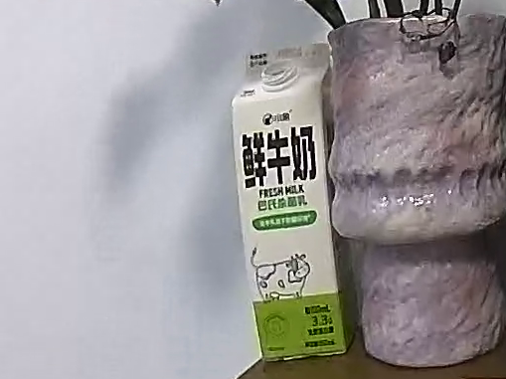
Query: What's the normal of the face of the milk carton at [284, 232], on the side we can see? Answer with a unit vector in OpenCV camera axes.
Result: (-0.32, 0.13, -0.94)
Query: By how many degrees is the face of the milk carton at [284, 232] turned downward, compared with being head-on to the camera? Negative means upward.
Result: 11
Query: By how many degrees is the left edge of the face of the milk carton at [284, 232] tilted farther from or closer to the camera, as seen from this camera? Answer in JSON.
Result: {"direction": "farther", "degrees": 16}
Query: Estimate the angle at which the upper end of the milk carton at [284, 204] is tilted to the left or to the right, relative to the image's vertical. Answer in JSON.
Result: {"direction": "left", "degrees": 5}
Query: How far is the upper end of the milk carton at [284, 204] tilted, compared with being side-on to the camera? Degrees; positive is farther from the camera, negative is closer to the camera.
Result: -7
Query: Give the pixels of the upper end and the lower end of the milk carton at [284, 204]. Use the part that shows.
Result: [278, 48] and [304, 361]
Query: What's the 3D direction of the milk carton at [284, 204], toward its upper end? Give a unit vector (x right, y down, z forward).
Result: (-0.12, -0.99, -0.09)
